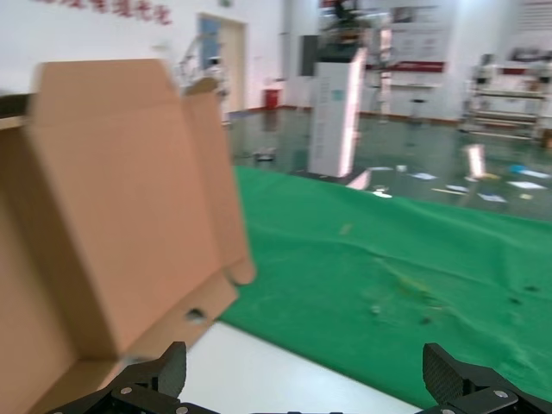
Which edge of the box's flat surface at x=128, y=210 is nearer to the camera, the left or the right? The left edge.
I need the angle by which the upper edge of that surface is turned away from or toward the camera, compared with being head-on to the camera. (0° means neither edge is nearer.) Toward the camera by 3 degrees.
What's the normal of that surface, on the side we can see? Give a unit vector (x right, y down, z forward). [0.88, 0.03, -0.47]
